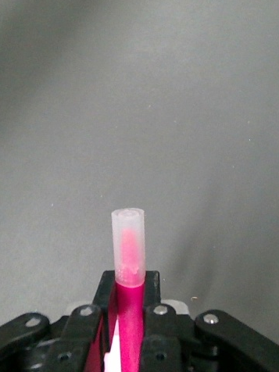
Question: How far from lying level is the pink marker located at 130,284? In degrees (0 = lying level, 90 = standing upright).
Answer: 22 deg.

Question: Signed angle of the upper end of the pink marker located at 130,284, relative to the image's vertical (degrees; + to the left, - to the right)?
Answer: 2

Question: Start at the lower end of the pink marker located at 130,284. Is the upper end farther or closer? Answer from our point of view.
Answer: Closer.

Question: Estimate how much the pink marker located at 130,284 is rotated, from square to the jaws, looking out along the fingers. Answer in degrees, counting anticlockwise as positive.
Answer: 0

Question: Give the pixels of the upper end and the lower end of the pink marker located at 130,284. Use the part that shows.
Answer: 127,208 and 133,371

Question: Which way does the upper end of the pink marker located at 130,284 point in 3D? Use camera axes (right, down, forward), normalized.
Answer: [-0.03, -0.99, -0.15]

